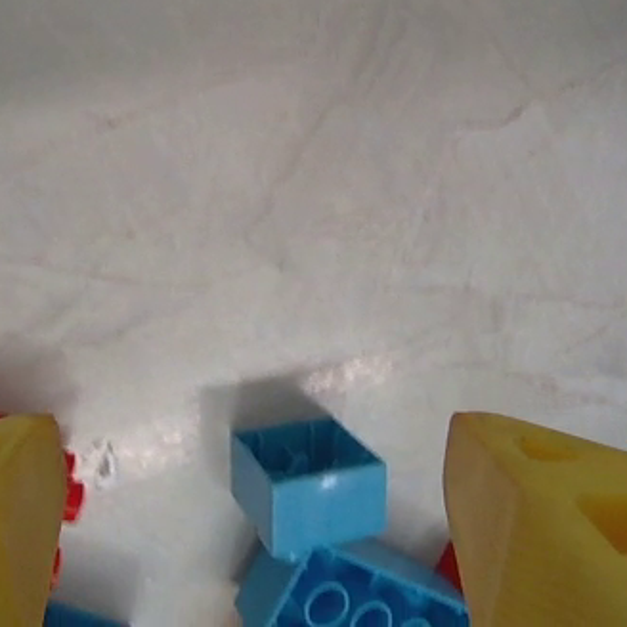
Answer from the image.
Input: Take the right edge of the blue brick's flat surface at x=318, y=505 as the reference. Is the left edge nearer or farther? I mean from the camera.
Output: nearer
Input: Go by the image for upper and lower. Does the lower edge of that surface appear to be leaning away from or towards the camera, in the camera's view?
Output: away
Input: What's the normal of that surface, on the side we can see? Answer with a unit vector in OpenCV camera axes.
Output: (0.40, 0.23, -0.89)
